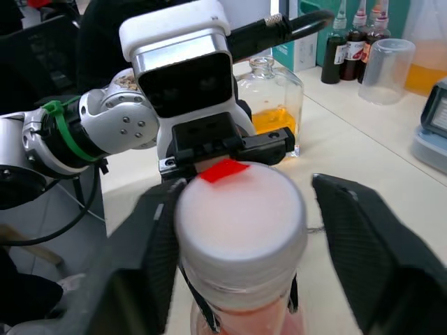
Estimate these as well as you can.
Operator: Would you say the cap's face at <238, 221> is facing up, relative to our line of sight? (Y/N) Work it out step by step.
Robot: Normal (right, down, forward): (-0.09, -0.71, -0.70)
Result: Y
